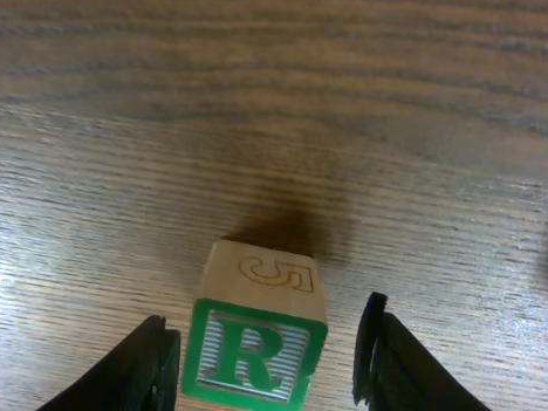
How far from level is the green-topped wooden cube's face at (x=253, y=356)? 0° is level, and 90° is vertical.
2 degrees
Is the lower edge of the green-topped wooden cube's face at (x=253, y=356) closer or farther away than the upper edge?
farther away
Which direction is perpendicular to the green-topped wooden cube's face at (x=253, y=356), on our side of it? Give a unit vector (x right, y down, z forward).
(0.01, 0.32, -0.95)
